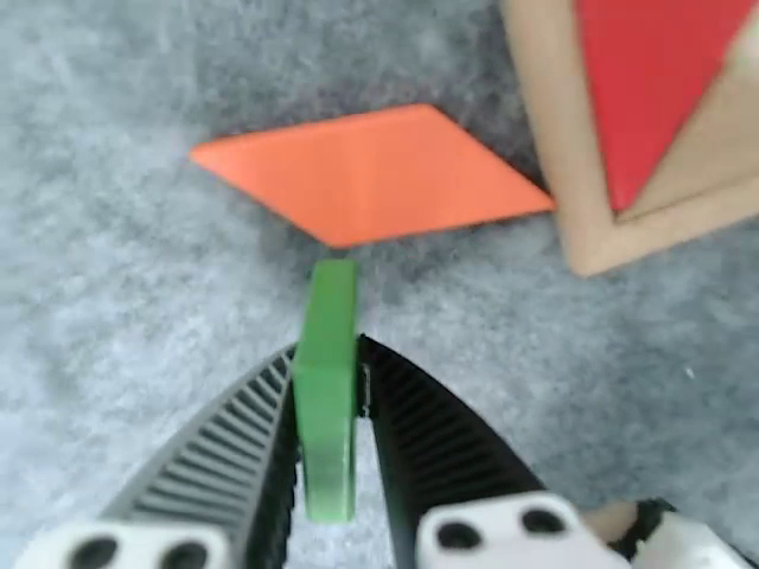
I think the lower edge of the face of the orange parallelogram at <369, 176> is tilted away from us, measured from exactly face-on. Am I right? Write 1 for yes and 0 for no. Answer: 1
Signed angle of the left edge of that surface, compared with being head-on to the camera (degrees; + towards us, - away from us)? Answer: 0
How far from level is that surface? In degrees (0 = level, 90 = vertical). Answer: 2°.
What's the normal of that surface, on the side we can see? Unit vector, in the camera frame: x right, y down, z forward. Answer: x=0.02, y=0.49, z=-0.87
